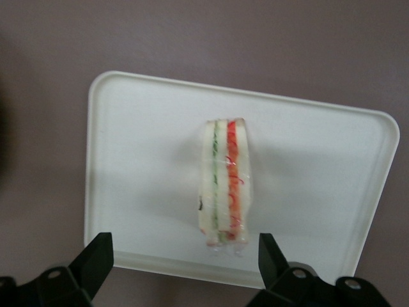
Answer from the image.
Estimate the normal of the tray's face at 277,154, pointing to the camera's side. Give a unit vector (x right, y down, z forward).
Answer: [-0.05, 0.21, -0.98]
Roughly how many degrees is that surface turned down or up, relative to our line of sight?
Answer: down by 13 deg
